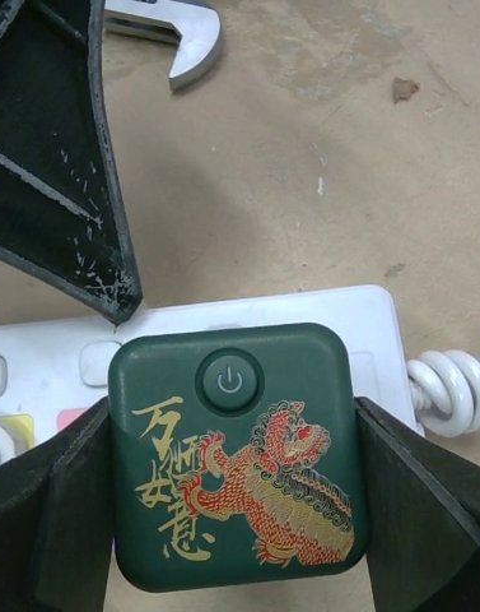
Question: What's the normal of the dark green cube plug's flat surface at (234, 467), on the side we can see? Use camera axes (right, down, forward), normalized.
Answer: x=0.00, y=-0.18, z=-0.98

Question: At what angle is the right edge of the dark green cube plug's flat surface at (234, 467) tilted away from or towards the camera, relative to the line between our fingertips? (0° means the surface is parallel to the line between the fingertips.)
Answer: 1° away.

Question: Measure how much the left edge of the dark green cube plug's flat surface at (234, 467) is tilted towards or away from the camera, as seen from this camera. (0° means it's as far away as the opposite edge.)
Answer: 0°.

